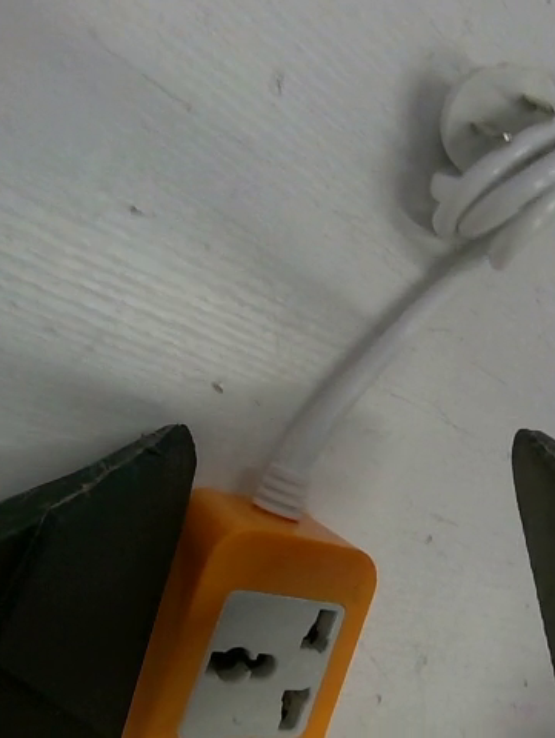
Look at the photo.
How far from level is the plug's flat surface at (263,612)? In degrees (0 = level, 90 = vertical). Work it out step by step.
Normal (right, down, forward): (0.48, 0.11, -0.87)
Up: (0.46, 0.10, -0.88)
Result: 1°
